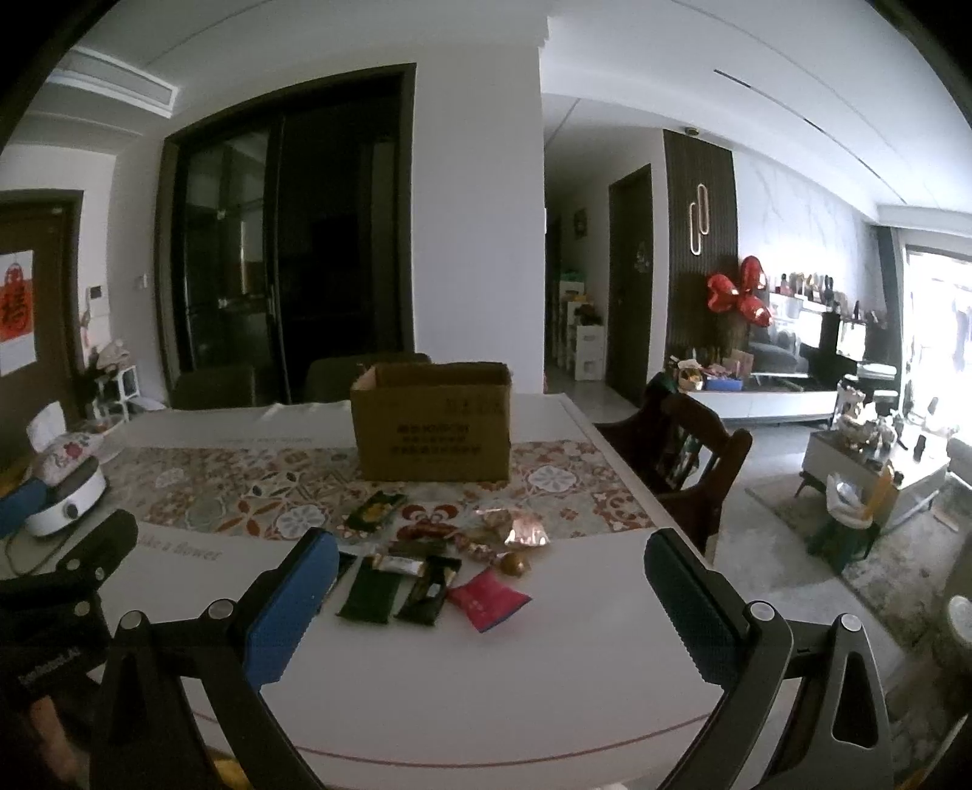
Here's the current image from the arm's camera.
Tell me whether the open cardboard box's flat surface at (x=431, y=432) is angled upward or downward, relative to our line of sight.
Down

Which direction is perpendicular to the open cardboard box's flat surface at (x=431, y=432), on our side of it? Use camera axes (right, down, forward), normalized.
x=0.00, y=0.33, z=-0.94

